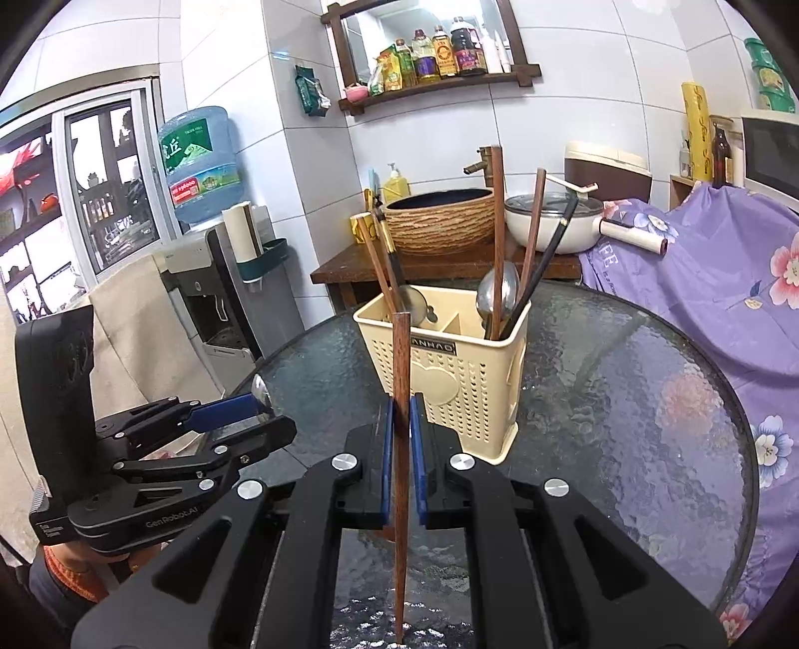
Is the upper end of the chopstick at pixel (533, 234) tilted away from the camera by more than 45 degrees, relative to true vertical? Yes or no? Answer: No.
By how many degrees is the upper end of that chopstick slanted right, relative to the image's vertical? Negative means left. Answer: 9
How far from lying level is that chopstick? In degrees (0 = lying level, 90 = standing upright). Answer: 64 degrees.
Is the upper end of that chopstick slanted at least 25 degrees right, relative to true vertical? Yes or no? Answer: No.
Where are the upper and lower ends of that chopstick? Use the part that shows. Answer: (542, 168) and (520, 301)
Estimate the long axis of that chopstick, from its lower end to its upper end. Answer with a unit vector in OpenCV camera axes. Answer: (0.17, -0.96, -0.23)
